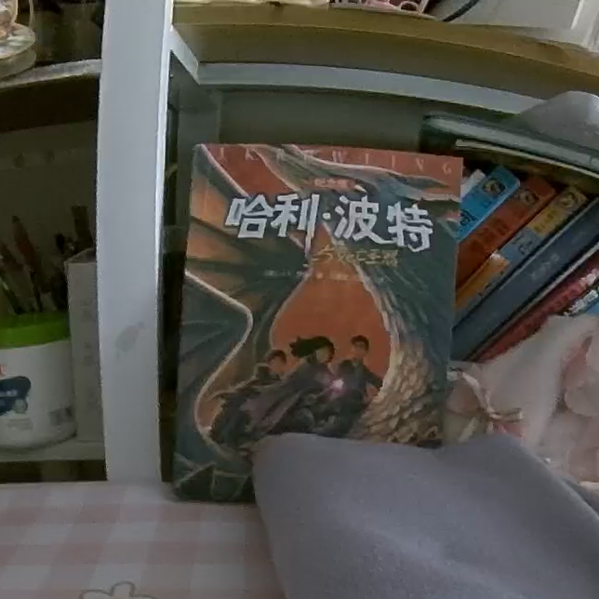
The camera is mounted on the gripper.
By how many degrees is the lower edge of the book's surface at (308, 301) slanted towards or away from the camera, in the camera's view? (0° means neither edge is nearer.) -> Towards by 8°.
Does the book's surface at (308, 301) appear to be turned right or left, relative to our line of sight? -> Left.
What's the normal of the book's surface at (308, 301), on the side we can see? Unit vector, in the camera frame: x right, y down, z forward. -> (-0.15, -0.14, -0.98)
